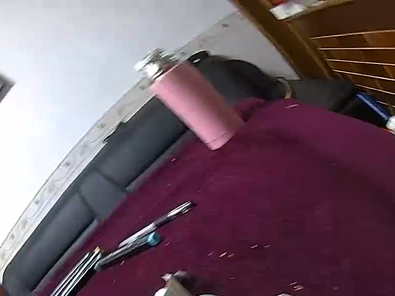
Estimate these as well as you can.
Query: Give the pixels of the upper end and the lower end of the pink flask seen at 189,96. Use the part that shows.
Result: 147,55 and 228,141
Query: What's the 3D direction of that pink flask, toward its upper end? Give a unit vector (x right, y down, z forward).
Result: (-0.63, -0.75, -0.21)
